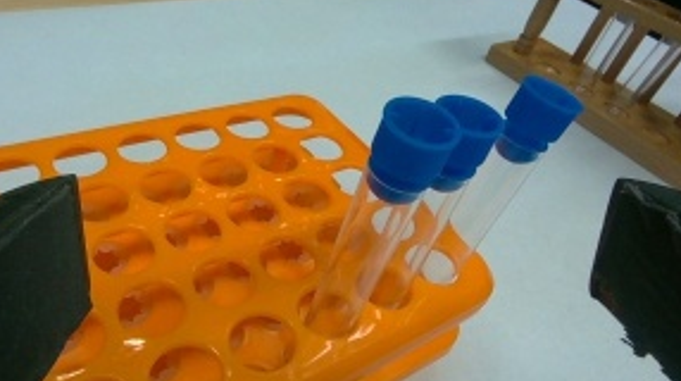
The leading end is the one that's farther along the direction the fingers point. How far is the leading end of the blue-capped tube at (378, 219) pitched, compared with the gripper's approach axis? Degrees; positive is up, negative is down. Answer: -66
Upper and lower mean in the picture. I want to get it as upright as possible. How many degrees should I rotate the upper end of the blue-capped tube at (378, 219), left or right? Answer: Turn it left by 2°.
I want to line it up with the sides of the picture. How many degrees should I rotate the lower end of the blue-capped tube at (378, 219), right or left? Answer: Turn it right by 26°.
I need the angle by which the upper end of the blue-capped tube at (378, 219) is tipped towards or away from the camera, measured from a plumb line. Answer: 0°.
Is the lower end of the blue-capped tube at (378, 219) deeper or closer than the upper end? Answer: Deeper.
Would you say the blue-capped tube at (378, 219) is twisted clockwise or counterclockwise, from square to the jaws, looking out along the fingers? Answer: Clockwise.
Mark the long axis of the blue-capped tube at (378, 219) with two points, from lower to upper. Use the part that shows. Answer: (322, 334) and (433, 103)
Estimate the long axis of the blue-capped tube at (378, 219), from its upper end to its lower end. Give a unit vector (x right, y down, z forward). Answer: (-0.28, 0.71, 0.65)
